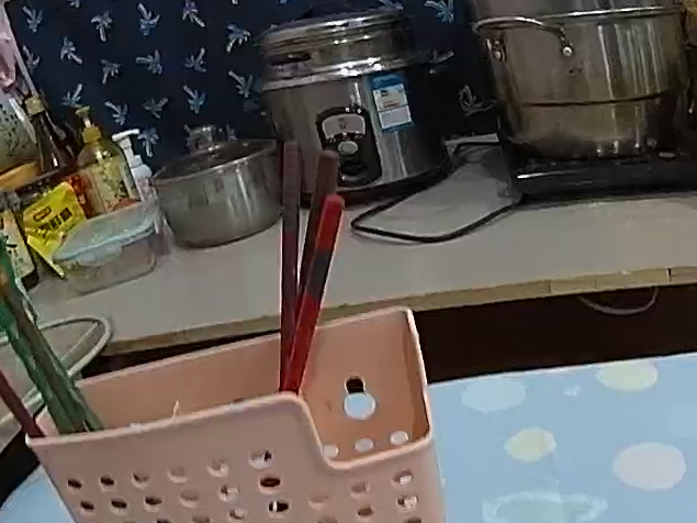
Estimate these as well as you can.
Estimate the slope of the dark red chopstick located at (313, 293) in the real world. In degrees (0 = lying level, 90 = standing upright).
63 deg

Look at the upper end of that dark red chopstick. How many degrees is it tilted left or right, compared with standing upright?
right by 27 deg

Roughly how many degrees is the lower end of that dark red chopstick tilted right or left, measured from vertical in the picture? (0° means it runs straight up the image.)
left by 13 deg

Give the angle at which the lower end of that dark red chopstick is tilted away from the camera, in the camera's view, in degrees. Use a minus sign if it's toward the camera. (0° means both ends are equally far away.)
21

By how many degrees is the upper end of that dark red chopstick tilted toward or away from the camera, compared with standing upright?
toward by 2 deg

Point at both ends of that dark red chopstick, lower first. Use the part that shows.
(289, 392) and (336, 194)

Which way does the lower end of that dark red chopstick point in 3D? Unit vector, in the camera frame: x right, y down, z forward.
[-0.24, 0.93, 0.29]

